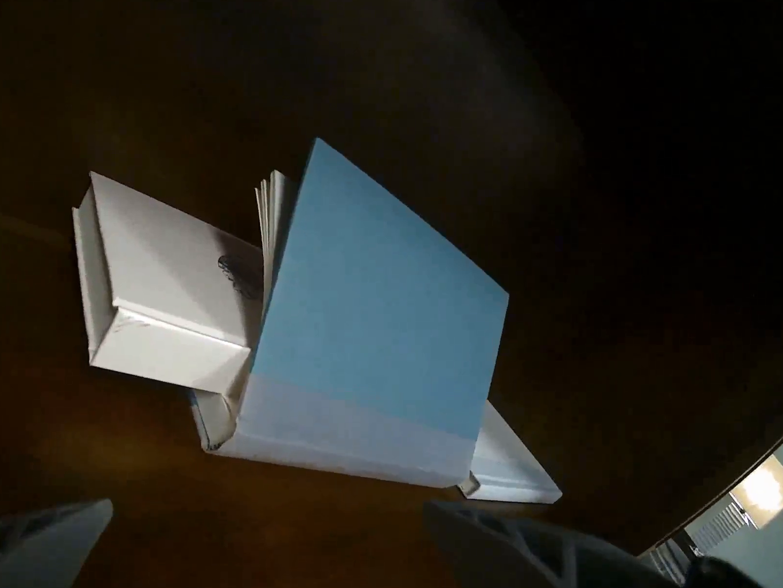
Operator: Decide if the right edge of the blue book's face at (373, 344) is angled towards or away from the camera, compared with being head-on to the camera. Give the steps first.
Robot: Normal (right, down, forward): x=0.79, y=0.00, z=-0.61
Result: away
